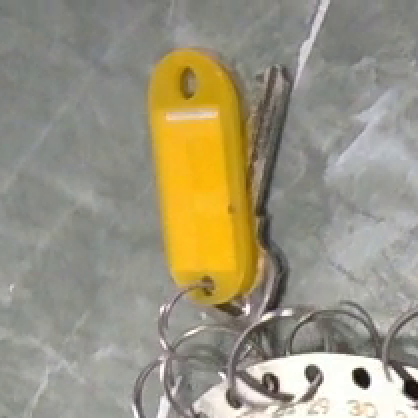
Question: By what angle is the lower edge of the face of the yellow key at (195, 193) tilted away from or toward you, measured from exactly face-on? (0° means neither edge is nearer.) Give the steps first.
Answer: Normal (right, down, forward): x=-0.69, y=0.04, z=-0.72
Result: 2° away

